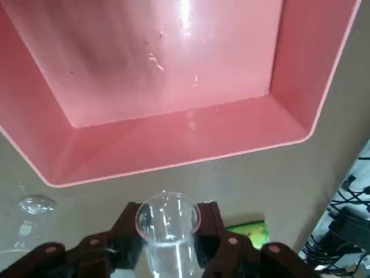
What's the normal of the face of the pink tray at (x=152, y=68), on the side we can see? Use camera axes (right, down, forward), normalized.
x=0.16, y=0.65, z=-0.75
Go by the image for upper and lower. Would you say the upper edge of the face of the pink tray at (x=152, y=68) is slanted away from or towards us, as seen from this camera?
towards us
